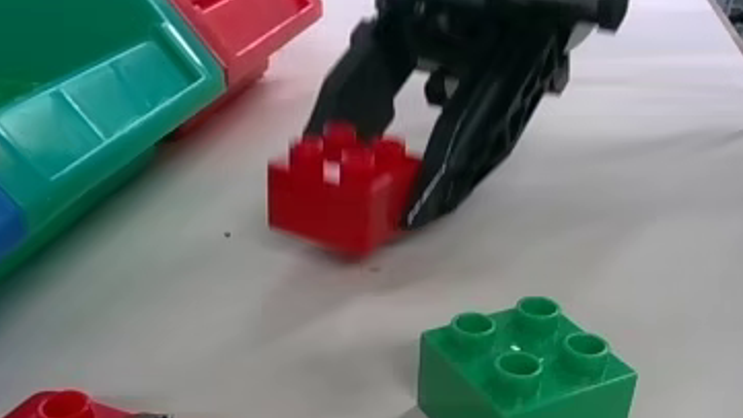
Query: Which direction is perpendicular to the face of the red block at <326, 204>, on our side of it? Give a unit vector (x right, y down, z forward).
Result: (-0.52, 0.22, -0.82)
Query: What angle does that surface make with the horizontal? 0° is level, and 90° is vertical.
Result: 83 degrees
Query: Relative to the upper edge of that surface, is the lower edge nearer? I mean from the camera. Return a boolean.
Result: false
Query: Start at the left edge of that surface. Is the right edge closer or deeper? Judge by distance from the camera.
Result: closer
